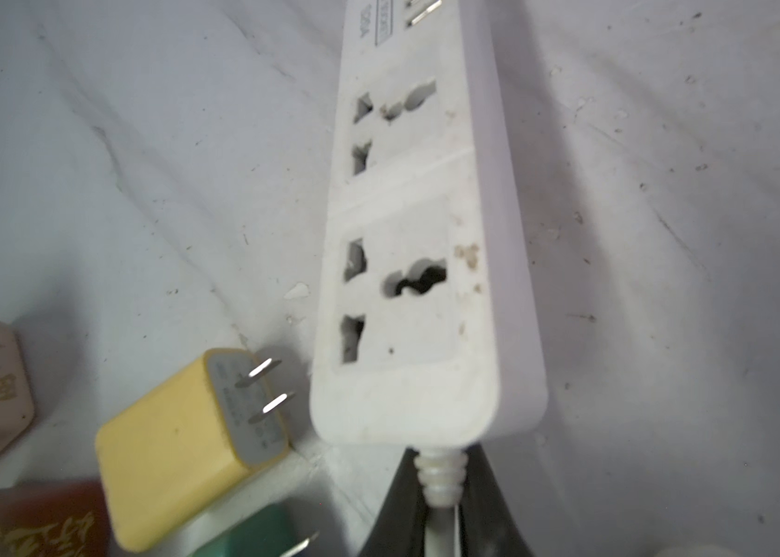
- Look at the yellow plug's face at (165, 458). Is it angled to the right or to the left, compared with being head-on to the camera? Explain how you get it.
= Normal (right, down, forward): (-0.31, -0.24, -0.92)
Result: Left.
